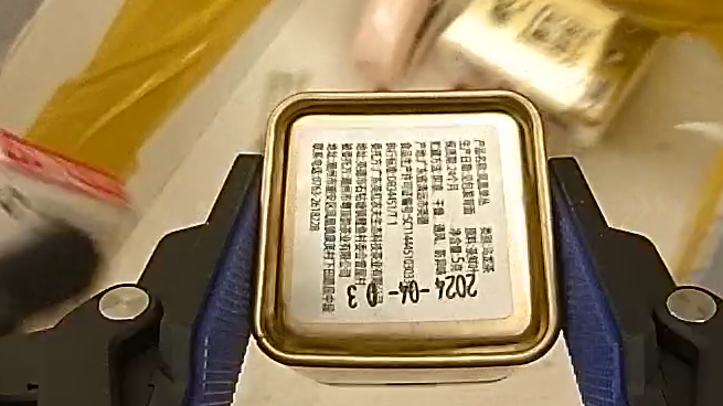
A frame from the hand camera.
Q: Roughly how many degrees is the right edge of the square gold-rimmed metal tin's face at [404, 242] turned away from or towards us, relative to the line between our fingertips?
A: 5° towards us.
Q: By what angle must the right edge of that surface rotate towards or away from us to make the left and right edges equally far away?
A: Turn it 5° away from us.
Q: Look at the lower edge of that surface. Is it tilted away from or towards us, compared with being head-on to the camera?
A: Towards us.
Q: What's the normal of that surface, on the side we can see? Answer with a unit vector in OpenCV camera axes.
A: x=-0.14, y=-0.22, z=-0.97
